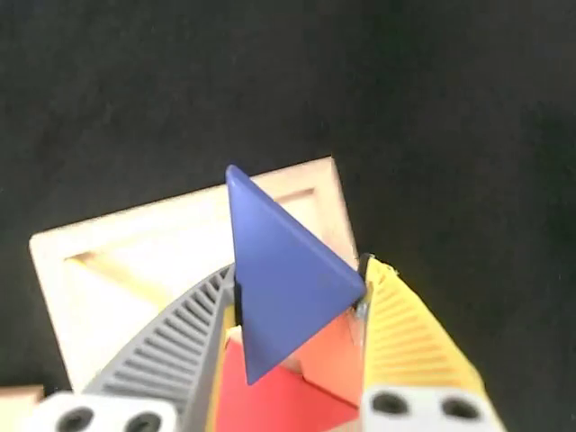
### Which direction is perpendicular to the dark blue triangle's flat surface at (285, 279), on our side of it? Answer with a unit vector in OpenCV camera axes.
(-0.20, 0.35, -0.91)

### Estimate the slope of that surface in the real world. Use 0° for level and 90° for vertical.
31 deg

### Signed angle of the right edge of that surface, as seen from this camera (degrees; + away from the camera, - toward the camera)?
-14

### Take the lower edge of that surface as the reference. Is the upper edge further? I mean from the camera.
No

